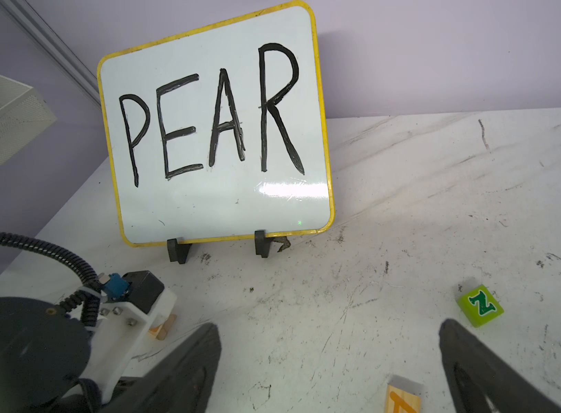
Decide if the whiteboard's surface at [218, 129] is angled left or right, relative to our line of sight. Left
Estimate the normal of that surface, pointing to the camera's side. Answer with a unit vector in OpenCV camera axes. x=-0.37, y=0.09, z=-0.92
